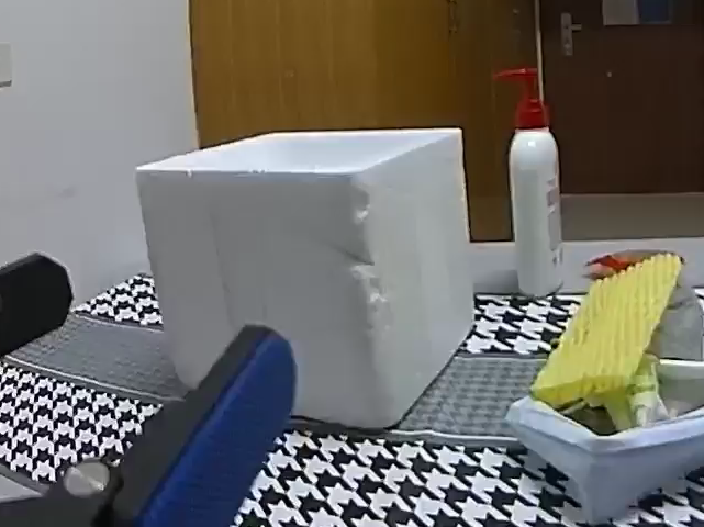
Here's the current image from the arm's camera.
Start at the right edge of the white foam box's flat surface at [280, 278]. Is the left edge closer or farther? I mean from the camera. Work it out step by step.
Normal (right, down, forward): [-0.46, 0.32, -0.83]
Result: farther
